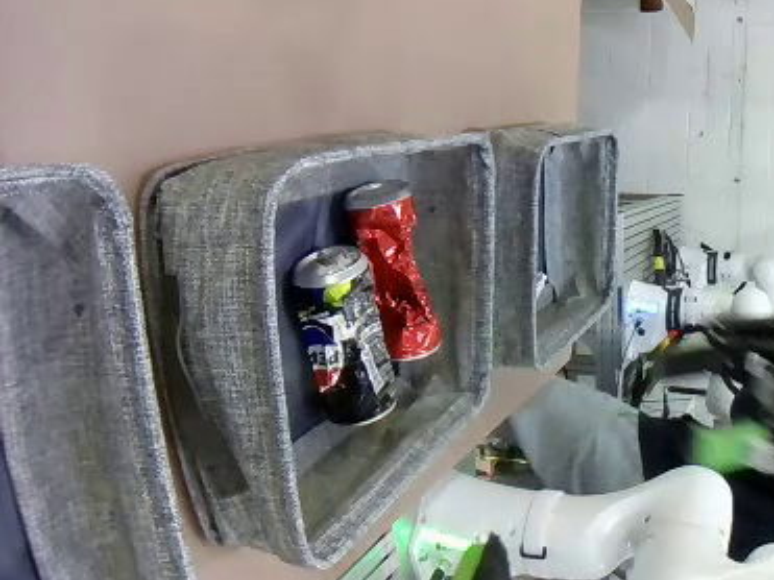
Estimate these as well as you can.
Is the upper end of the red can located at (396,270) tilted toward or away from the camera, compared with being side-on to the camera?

Toward the camera

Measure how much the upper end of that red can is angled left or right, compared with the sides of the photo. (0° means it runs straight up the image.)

13 degrees left

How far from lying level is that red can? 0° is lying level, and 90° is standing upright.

1 degree

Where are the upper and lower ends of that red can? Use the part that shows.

(376,181) and (417,359)

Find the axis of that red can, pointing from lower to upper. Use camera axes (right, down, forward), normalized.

[-0.23, -0.89, -0.40]

